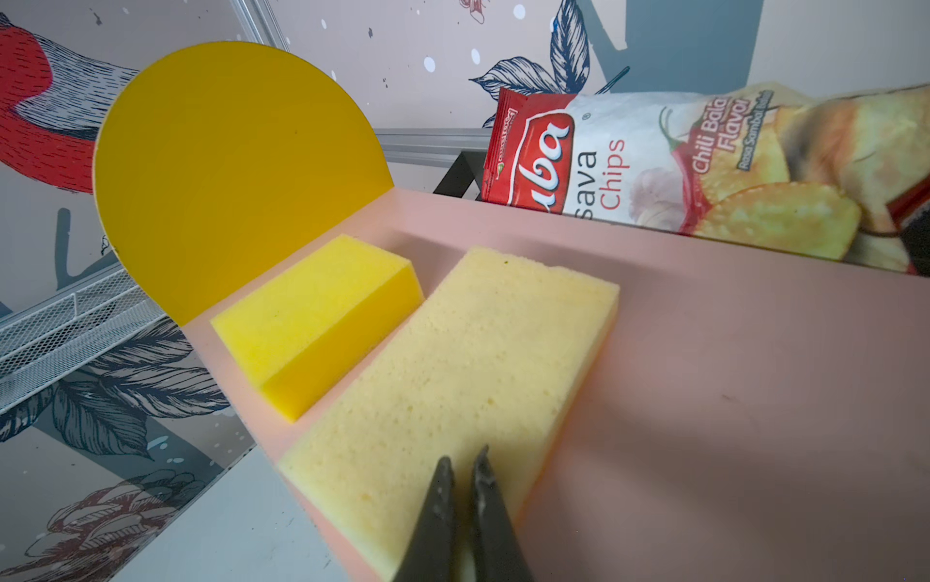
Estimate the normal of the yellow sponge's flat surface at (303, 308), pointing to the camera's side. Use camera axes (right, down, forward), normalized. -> [-0.21, -0.74, -0.64]
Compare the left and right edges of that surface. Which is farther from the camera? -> Left
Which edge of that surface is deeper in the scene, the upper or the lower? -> Upper
